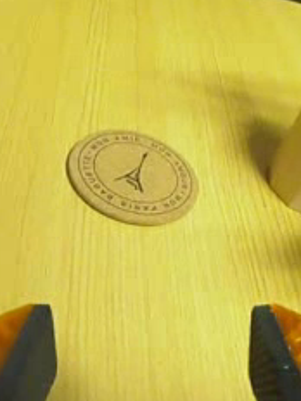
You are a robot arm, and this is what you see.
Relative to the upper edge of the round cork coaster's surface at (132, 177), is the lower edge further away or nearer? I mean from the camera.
nearer
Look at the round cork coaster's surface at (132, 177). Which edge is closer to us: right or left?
the left edge
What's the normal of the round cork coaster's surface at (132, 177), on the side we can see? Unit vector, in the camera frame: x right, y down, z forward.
[0.33, -0.60, -0.73]
